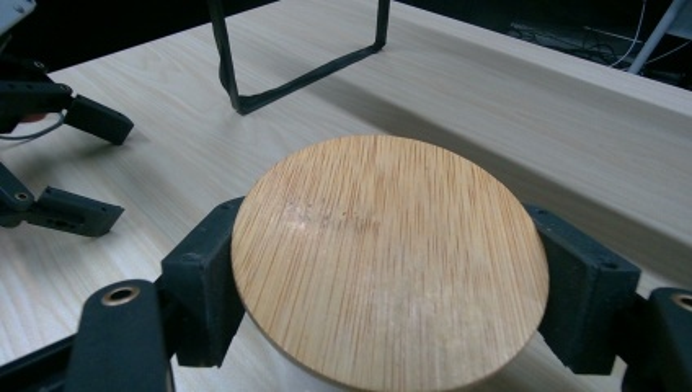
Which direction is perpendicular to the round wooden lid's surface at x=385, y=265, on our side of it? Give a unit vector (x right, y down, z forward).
x=0.05, y=-0.68, z=-0.73
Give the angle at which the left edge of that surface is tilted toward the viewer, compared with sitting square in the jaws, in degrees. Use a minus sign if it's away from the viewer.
2
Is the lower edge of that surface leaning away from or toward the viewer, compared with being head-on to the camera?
Toward.
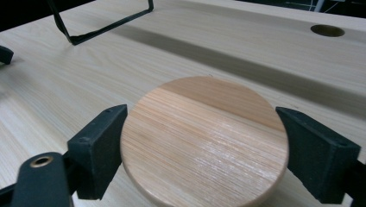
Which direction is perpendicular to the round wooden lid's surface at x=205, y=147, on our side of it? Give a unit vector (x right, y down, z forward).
x=-0.06, y=-0.70, z=-0.71
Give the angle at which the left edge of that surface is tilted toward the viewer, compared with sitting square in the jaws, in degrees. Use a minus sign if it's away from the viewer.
-4
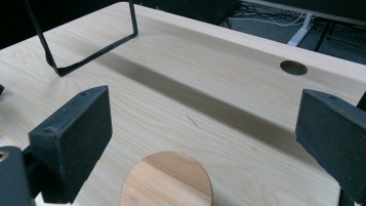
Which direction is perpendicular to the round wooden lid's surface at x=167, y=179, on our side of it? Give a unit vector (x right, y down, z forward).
x=-0.01, y=-0.71, z=-0.71
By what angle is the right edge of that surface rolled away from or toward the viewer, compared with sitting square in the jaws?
1° toward.
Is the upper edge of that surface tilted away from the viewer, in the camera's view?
Yes.
